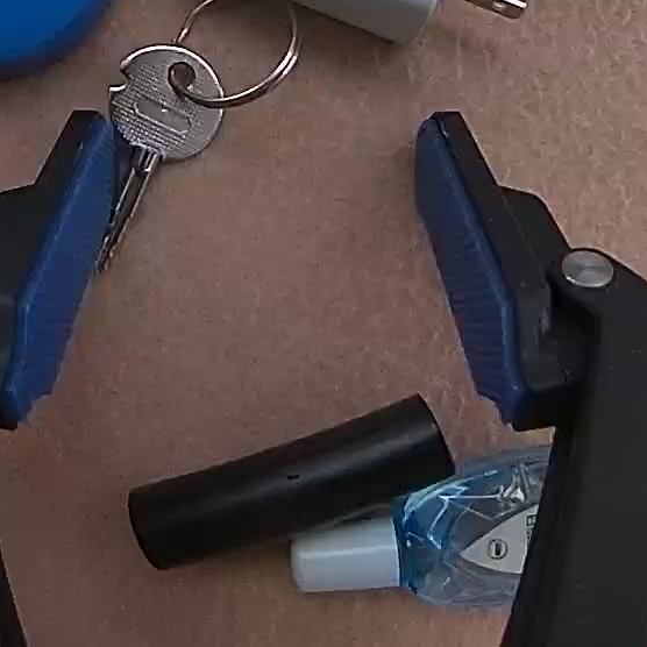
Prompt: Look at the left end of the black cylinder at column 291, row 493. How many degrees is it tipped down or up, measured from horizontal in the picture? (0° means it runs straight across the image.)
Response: 20° down

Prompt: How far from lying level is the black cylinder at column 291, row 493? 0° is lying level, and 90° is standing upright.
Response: 1°

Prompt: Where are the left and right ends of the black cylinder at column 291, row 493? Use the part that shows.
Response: column 136, row 539 and column 441, row 430

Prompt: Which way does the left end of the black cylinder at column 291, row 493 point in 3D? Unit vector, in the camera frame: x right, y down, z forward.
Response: [-0.91, 0.40, -0.01]

